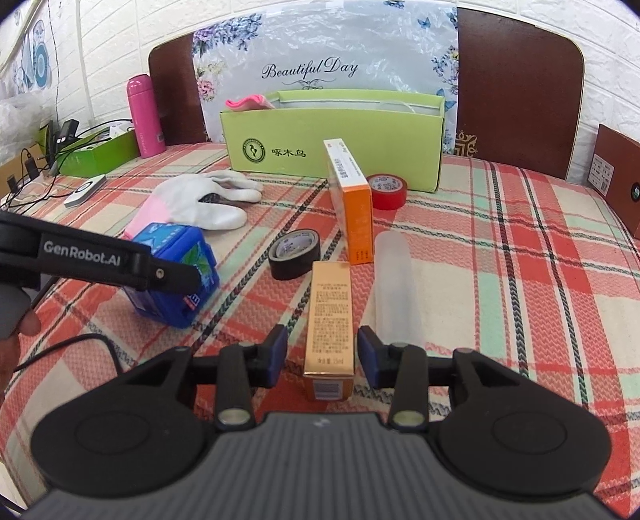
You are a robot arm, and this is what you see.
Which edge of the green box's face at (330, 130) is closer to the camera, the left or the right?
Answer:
Right.
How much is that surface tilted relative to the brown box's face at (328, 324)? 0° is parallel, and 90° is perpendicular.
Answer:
87°.
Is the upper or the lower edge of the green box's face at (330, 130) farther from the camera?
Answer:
Lower.
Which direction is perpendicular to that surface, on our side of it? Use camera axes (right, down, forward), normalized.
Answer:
(-0.38, 0.64, -0.67)
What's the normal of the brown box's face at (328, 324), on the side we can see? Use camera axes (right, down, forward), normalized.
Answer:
(-0.04, -0.76, -0.64)
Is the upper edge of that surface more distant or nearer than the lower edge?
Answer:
More distant.
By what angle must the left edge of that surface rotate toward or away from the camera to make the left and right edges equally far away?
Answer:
Turn it 1° toward the camera.
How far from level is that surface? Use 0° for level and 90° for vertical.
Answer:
1°.
